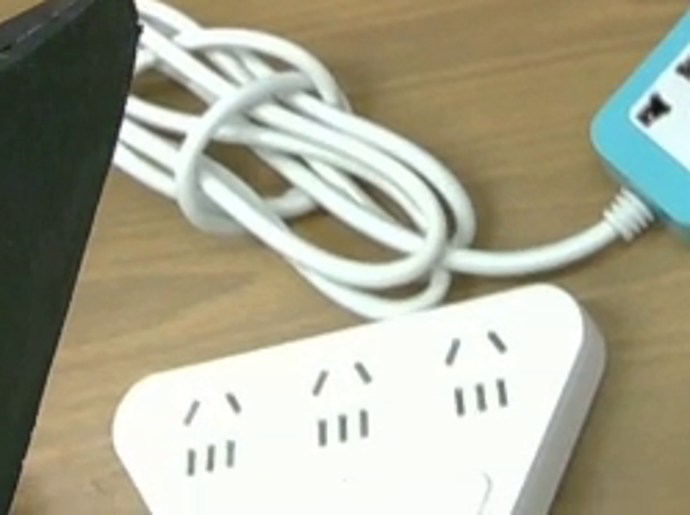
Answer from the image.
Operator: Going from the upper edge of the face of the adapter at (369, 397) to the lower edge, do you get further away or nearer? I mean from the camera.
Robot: nearer
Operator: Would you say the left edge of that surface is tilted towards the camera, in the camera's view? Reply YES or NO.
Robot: NO
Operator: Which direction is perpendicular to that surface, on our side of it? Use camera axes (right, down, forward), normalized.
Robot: (-0.37, -0.37, -0.85)
